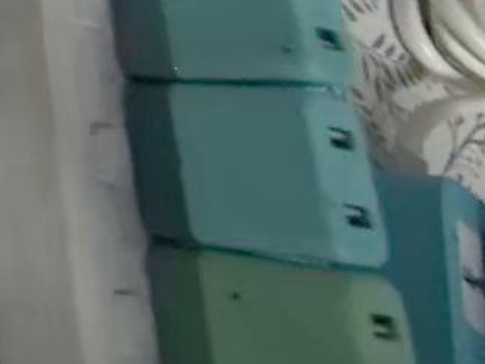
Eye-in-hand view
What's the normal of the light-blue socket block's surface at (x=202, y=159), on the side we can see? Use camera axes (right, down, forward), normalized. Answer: (-0.41, 0.00, -0.91)
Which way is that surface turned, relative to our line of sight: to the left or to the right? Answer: Left
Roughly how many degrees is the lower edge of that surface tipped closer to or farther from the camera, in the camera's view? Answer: Closer by 1°
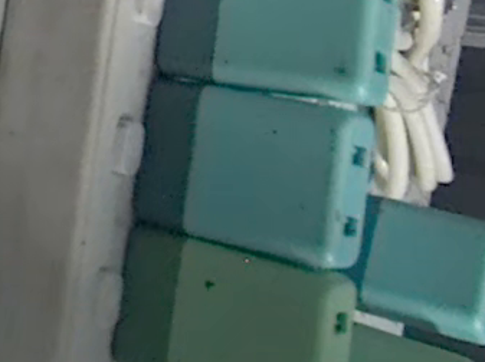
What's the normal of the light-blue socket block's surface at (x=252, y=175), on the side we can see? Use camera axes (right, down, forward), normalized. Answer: (-0.26, 0.00, -0.97)
